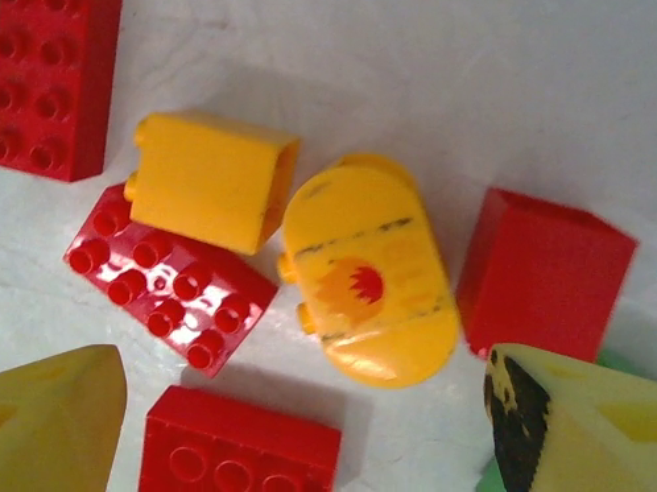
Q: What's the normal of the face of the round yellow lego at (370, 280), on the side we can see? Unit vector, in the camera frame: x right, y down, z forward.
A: (-0.12, 0.25, -0.96)
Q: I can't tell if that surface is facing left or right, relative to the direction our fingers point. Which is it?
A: left
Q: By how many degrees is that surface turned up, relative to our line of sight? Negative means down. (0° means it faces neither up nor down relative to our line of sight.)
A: -18
